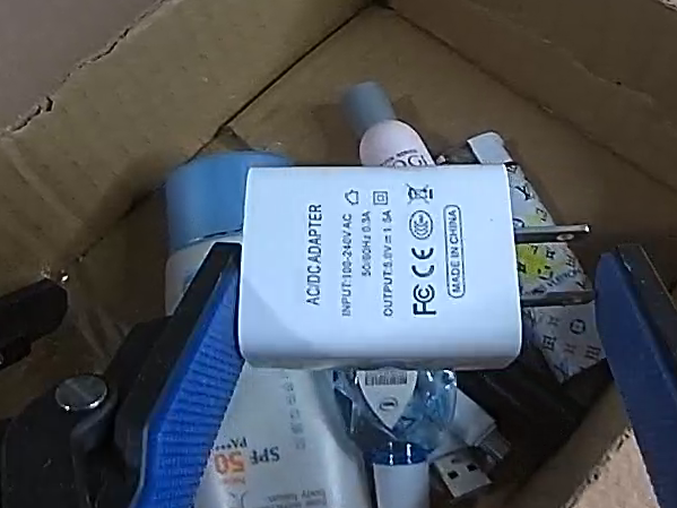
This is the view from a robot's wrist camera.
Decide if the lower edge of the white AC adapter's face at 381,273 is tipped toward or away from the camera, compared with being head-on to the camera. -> Toward.
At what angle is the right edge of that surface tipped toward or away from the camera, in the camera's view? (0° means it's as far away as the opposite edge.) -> Toward by 1°.
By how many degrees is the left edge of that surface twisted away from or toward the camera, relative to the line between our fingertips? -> Toward by 2°.
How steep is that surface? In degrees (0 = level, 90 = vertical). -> 7°.
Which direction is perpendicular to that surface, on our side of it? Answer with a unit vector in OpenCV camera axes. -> x=-0.08, y=-0.31, z=-0.95
